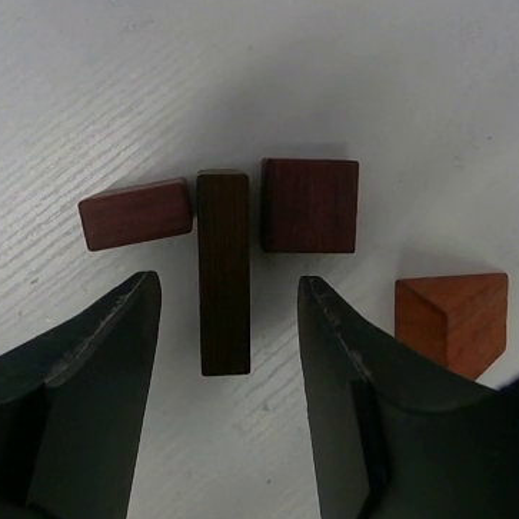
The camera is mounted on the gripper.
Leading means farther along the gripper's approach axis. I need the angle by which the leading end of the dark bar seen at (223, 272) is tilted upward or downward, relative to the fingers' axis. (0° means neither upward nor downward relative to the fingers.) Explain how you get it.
Ends: upper (221, 172); lower (224, 375)
Axis, lower to upper (right, down, forward): [0.00, -0.98, -0.19]
Fingers: [-0.01, -0.81, 0.58]
Result: 47° up
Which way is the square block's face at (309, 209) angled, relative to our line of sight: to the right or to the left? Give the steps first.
Normal (right, down, forward): [0.14, 0.18, -0.97]
Result: right
